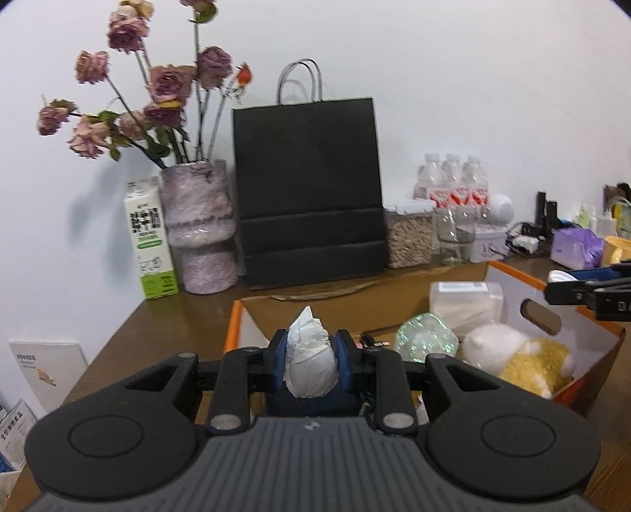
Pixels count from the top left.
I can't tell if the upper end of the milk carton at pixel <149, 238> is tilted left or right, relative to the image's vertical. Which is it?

Left

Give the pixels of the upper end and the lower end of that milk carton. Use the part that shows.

<139, 179> and <162, 296>

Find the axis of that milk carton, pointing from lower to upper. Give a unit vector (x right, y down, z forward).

[-0.11, -0.96, -0.25]

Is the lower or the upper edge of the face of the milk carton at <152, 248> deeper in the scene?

Lower

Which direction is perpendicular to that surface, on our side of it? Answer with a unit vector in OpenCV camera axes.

[0.37, 0.20, -0.91]

